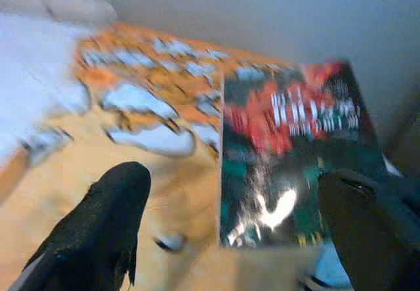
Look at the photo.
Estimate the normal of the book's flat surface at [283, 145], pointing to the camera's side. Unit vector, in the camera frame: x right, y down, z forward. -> [-0.17, -0.57, -0.80]
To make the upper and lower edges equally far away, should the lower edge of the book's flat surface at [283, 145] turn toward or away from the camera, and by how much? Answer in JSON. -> {"turn": "away", "degrees": 35}
